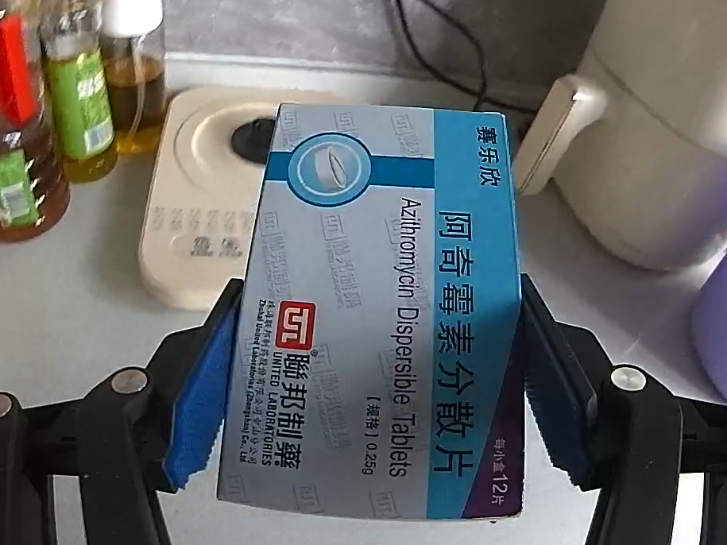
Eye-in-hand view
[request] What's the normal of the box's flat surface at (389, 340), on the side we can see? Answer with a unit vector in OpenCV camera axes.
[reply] (0.01, -0.33, -0.94)
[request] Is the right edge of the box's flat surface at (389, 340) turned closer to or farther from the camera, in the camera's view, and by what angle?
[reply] Farther by 4 degrees
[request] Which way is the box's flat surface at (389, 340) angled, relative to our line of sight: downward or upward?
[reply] Up
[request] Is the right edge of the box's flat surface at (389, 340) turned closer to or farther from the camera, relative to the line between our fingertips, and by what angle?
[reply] Farther by 1 degree
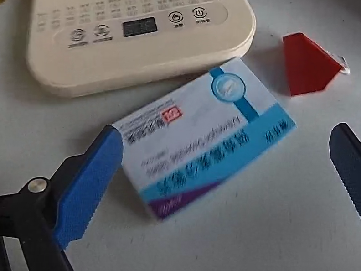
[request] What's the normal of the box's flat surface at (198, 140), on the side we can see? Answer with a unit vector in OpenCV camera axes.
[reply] (0.03, -0.30, -0.95)
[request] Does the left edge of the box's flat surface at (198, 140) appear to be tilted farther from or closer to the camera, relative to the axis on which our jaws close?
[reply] Closer
